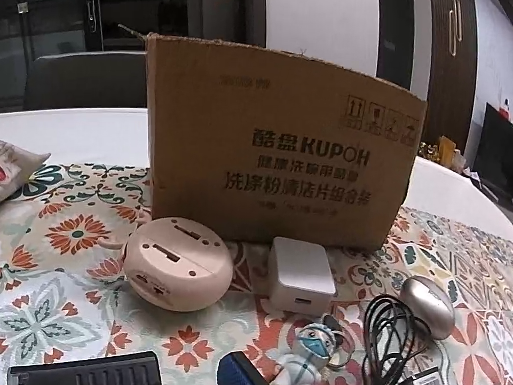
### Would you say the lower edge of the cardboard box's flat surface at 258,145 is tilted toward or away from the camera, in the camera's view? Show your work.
Normal (right, down, forward): [0.25, 0.48, -0.84]
Result: away

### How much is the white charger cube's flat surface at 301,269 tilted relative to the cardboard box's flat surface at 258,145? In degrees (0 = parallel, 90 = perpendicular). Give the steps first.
Normal (right, down, forward): [0.20, -0.87, -0.44]
Other normal: [0.25, 0.48, -0.84]
Result: 90 degrees

